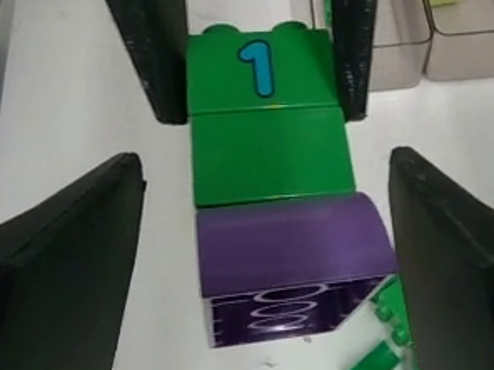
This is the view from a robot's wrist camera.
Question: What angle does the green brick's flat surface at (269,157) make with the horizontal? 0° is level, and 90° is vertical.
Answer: 5°.

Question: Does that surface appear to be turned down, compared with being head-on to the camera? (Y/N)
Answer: N

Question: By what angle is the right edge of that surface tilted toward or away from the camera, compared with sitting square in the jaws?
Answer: 3° away from the camera.

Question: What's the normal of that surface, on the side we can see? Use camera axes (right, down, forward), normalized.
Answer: (-0.01, -0.35, -0.94)

